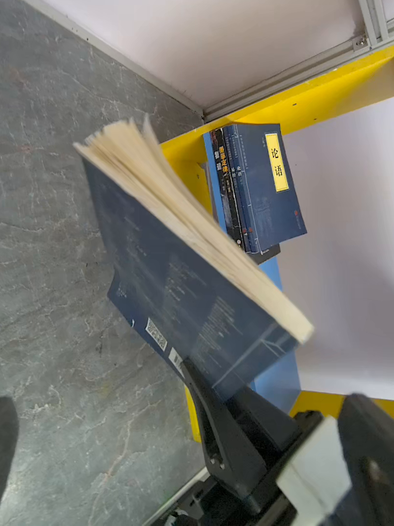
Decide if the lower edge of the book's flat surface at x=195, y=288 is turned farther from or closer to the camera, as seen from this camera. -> farther
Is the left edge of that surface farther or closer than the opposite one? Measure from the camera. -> farther
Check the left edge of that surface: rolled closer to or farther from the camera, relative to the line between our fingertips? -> farther
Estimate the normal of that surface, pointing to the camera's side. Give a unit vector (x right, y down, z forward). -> [-0.66, 0.61, -0.44]
